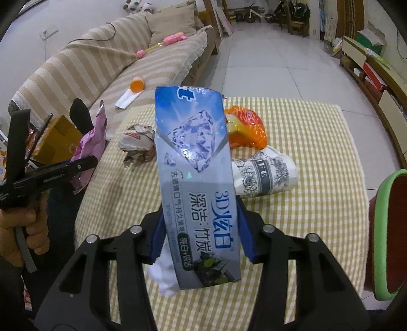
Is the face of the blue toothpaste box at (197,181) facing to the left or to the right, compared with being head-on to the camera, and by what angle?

to the right by 10°

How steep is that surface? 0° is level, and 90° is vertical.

37°

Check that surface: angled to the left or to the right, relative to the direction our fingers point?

to the right

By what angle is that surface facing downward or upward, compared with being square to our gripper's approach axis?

upward by 21°

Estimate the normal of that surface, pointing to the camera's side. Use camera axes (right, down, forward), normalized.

[0.21, -0.08, -0.97]

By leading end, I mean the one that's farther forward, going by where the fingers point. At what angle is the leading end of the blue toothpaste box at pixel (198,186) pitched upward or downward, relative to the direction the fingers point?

upward by 70°

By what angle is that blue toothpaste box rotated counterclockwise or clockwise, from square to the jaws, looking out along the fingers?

counterclockwise by 6°

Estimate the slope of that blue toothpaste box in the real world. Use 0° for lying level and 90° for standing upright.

28°

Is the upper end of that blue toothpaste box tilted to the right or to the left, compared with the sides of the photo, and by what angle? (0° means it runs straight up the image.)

to the left by 6°

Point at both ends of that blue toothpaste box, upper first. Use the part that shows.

(189,83) and (209,288)

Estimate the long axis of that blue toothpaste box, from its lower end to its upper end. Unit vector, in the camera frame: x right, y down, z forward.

[-0.10, -0.99, 0.06]

